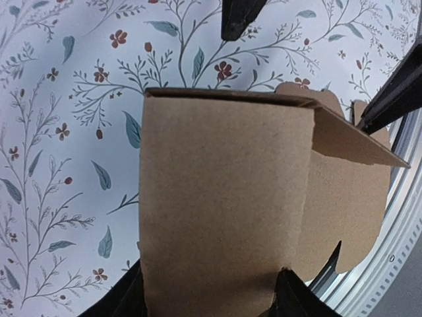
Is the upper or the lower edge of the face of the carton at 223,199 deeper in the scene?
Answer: lower
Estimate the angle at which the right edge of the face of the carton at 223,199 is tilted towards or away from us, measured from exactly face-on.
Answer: away by 4 degrees
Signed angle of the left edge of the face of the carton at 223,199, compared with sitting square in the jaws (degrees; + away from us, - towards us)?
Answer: -1
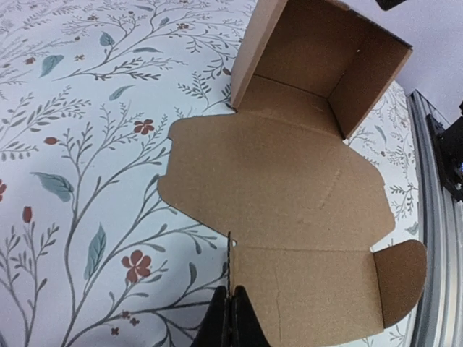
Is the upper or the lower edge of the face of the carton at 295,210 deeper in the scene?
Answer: upper
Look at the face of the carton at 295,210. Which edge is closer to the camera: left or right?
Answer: left
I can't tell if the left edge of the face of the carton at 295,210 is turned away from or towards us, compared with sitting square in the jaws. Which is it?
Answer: towards
